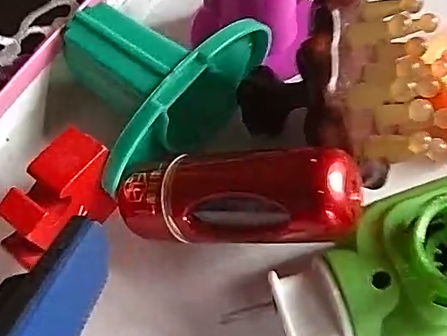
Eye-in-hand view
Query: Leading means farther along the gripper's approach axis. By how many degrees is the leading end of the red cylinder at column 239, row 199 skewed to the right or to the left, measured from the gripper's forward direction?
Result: 73° to the left.
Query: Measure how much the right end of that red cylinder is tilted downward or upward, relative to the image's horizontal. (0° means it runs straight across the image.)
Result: 1° upward.
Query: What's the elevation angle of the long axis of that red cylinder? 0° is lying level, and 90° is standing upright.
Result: 21°.
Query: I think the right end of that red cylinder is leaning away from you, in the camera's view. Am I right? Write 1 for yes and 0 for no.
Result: 0
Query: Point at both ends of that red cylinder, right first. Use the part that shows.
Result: column 362, row 194 and column 116, row 200
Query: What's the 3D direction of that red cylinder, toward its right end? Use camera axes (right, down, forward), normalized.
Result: (0.88, -0.05, -0.47)
